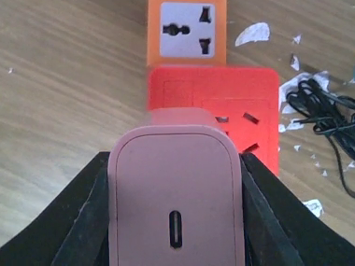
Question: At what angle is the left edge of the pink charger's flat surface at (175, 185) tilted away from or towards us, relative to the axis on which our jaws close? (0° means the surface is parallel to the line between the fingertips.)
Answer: 0°

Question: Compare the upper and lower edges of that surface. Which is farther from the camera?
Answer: the lower edge

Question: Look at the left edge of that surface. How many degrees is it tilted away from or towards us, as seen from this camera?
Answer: away from us by 1°

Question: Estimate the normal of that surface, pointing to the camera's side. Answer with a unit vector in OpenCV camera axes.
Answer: x=-0.01, y=0.08, z=-1.00

